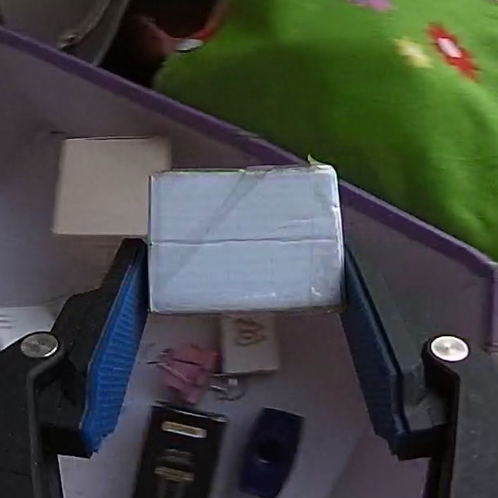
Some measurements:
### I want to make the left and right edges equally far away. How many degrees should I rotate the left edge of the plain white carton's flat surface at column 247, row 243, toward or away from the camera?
Turn it 7 degrees away from the camera.

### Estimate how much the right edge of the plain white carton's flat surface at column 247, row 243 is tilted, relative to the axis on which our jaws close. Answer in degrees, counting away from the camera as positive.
5

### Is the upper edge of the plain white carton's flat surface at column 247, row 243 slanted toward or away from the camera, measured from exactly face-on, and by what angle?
10 degrees away.

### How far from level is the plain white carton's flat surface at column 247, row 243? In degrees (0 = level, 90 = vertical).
10 degrees.

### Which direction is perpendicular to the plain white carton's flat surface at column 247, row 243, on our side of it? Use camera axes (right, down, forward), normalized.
x=0.12, y=-0.17, z=-0.98

